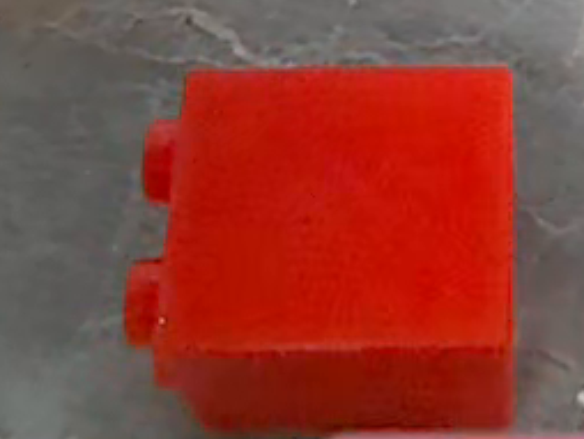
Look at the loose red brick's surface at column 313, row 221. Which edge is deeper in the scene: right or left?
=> Left.
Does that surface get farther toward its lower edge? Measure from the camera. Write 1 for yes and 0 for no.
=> 0
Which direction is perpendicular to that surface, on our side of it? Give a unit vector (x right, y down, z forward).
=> x=-0.15, y=-0.36, z=-0.92
